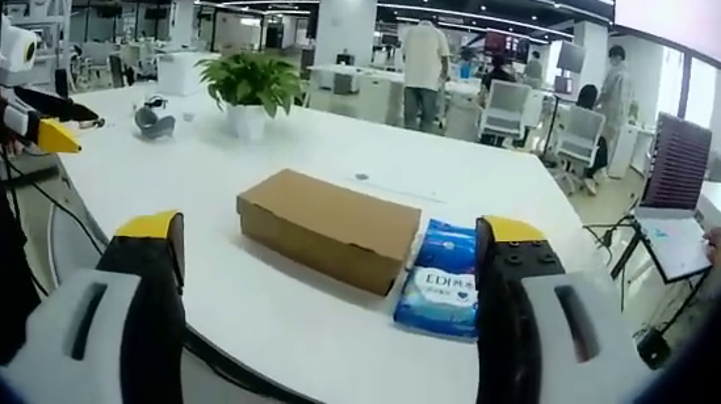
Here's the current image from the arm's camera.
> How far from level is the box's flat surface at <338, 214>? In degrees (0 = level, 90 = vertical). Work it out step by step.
Normal (right, down, forward): (0.15, -0.84, -0.52)
Up: (0.15, -0.83, -0.53)
Result: 1 degree.
